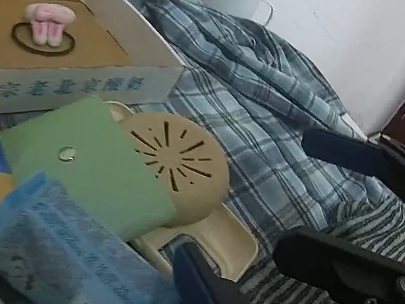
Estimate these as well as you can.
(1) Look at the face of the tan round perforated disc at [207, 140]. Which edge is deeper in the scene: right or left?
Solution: the right edge
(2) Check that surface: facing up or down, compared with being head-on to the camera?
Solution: up
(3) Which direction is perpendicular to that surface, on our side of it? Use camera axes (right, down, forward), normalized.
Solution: [0.34, -0.64, -0.69]
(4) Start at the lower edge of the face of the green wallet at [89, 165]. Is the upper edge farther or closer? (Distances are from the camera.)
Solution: farther
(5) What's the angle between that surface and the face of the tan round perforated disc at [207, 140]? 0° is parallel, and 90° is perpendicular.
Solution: 10 deg
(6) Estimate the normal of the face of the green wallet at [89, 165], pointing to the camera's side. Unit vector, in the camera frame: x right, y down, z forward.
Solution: [0.17, -0.63, -0.75]
